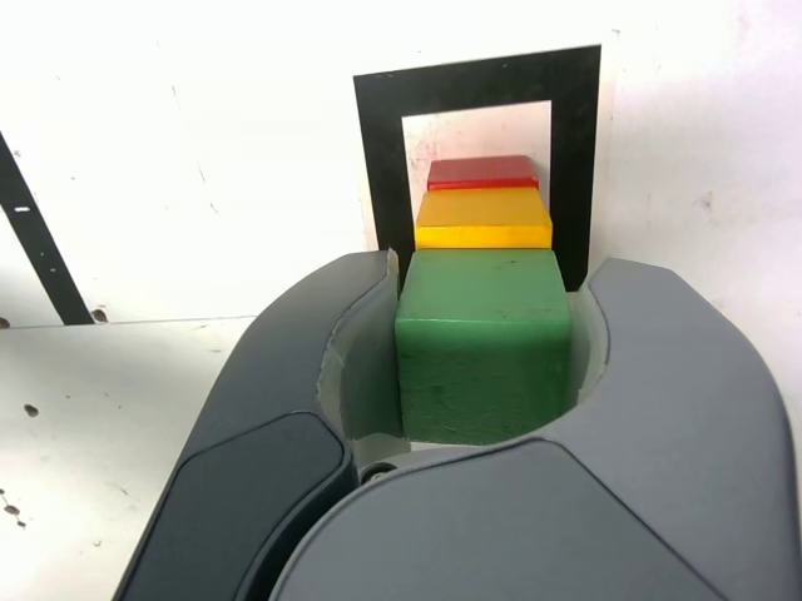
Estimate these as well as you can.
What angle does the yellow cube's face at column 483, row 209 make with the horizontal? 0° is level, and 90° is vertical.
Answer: 89°.
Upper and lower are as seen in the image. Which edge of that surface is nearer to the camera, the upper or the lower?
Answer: Lower.
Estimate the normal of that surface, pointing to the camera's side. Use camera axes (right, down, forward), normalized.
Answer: [-0.05, -0.89, -0.46]
